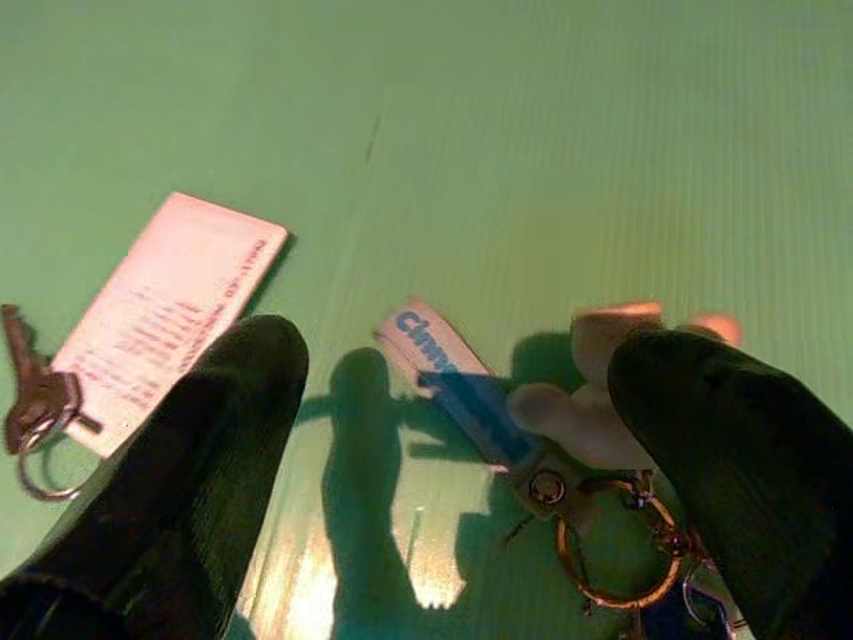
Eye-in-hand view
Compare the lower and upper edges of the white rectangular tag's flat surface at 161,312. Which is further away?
upper
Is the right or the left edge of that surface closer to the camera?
right
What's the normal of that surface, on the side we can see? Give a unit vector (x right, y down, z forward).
[-0.15, -0.43, -0.89]
